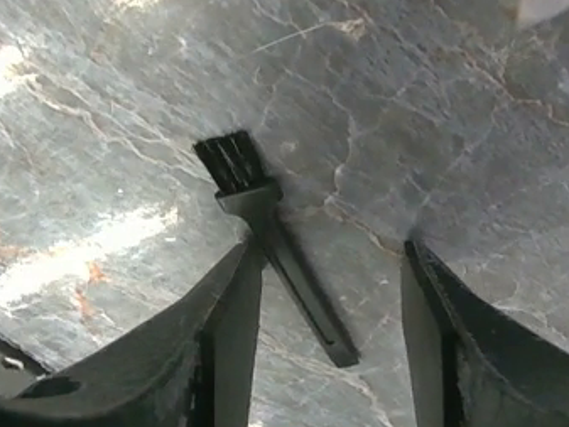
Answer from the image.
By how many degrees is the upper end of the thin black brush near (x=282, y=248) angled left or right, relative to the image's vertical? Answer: 30° left
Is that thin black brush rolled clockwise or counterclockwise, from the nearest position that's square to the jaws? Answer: counterclockwise
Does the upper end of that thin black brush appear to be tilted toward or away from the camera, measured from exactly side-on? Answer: toward the camera
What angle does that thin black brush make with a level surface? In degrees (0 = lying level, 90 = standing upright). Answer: 0°
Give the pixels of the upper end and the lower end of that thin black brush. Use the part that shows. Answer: (x=215, y=133) and (x=351, y=366)
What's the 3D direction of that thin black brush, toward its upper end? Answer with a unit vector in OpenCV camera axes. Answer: x=-0.38, y=-0.68, z=-0.62
